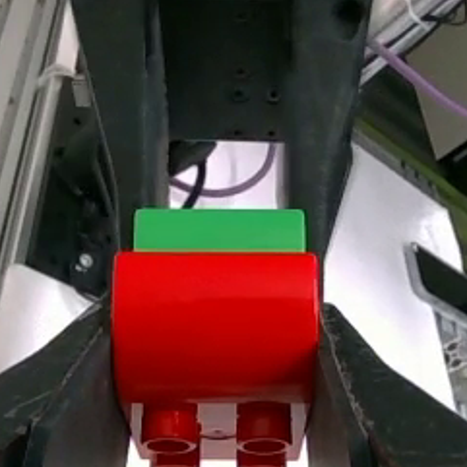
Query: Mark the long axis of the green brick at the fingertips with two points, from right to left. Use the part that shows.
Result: (305,232) and (134,229)
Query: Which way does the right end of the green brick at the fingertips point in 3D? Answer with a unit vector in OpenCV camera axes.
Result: x=1.00, y=0.02, z=0.00
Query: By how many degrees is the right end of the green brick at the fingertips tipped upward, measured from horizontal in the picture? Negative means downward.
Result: -1
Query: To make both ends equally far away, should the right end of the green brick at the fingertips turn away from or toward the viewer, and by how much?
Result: turn it away from the viewer by 1 degree
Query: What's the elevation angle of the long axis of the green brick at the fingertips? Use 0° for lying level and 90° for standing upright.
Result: 40 degrees
